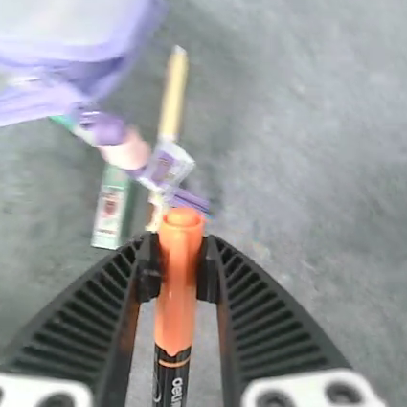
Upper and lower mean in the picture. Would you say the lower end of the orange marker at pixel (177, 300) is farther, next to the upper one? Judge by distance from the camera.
yes
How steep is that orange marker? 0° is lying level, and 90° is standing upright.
26°
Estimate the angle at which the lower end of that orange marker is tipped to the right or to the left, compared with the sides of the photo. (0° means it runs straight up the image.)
5° to the left
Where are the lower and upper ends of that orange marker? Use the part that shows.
(168, 406) and (185, 207)
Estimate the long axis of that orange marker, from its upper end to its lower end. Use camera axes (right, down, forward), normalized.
(-0.09, 0.95, 0.31)
